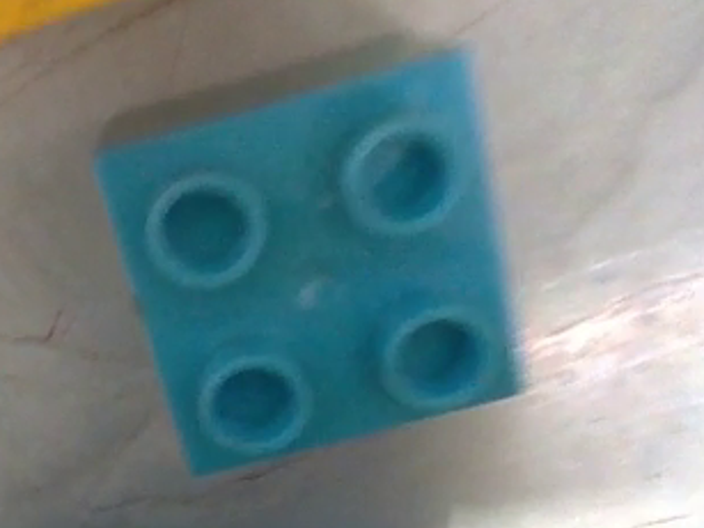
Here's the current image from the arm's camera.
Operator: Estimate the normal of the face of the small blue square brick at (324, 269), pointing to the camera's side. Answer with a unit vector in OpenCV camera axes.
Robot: (0.15, 0.27, -0.95)
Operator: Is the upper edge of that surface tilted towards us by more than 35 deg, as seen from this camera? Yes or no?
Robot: no
